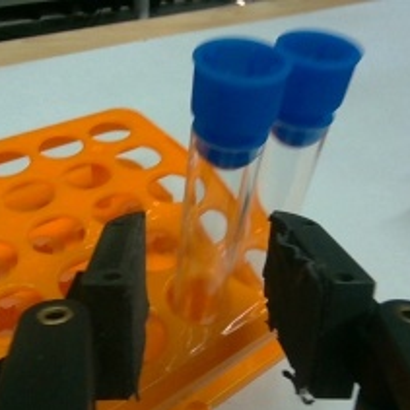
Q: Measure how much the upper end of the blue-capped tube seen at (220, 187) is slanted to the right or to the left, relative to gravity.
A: 2 deg to the left
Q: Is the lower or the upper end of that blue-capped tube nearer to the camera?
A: the upper end
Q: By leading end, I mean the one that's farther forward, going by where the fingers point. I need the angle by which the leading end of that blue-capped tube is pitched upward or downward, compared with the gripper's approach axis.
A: 59 deg downward
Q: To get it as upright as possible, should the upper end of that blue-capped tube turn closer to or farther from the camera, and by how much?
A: turn it 4 deg farther from the camera
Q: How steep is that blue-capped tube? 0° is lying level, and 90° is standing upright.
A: 86 deg
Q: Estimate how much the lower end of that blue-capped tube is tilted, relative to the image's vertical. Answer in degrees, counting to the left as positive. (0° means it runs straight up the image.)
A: 8
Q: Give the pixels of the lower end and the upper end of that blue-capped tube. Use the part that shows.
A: (199, 323) and (241, 39)
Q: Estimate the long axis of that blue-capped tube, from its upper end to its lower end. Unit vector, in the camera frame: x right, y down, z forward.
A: (-0.08, 0.71, 0.70)
